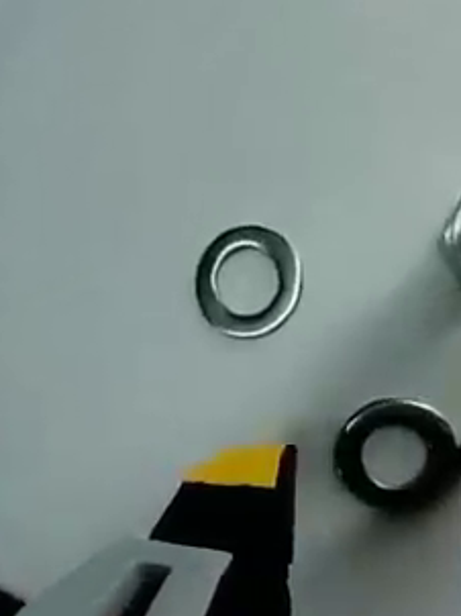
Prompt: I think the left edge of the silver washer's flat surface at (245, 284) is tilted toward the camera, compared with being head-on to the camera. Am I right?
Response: no

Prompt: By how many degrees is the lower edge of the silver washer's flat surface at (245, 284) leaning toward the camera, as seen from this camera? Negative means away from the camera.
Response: 8

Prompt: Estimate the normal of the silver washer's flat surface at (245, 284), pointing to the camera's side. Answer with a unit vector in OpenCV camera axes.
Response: x=-0.34, y=-0.08, z=-0.94

